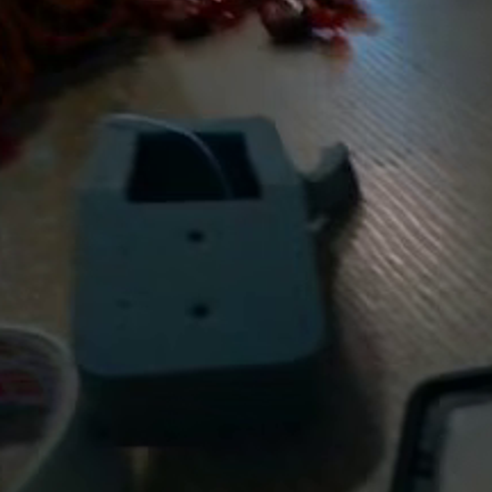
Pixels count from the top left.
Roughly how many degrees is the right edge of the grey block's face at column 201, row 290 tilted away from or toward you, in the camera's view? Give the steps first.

Normal (right, down, forward): x=-0.04, y=-0.66, z=-0.75
Result: Toward by 6 deg.

